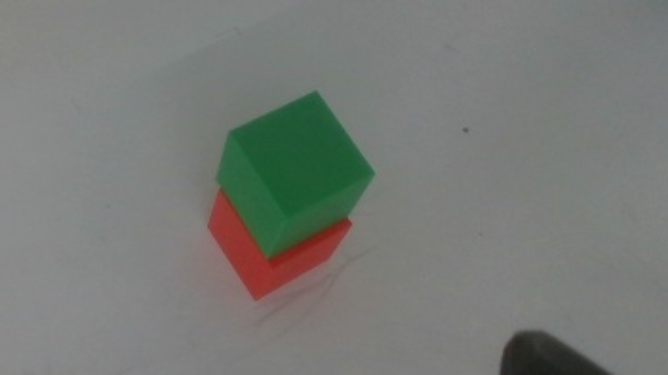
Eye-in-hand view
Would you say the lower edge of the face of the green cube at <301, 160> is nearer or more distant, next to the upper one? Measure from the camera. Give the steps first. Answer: Normal (right, down, forward): [0.25, -0.38, -0.89]
Result: nearer
